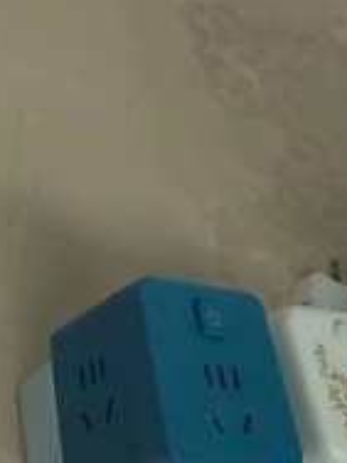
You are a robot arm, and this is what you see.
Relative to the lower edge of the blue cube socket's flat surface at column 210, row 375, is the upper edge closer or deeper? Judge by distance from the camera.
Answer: deeper
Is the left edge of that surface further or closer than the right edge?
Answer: closer
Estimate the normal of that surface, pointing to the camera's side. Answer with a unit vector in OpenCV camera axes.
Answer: (0.59, -0.41, -0.70)
